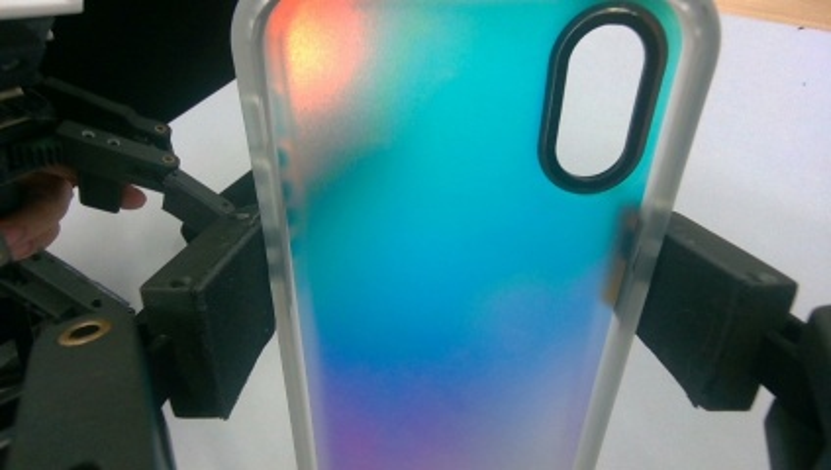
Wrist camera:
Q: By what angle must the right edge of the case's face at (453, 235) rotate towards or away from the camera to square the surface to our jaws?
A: Turn it away from the camera by 4°
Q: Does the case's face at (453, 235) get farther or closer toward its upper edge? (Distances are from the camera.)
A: Closer
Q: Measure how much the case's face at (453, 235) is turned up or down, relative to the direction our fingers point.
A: Down by 7°
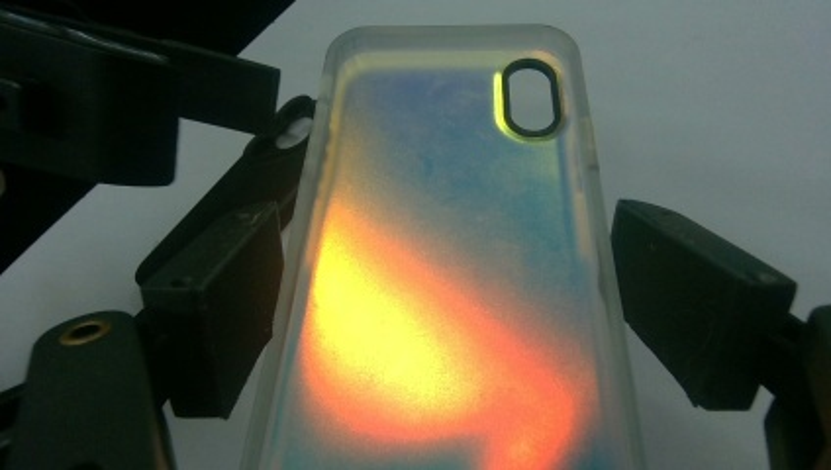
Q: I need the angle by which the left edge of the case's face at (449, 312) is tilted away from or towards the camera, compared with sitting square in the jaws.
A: Away from the camera by 5°
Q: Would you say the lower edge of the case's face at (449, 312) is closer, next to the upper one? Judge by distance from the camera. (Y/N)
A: Y
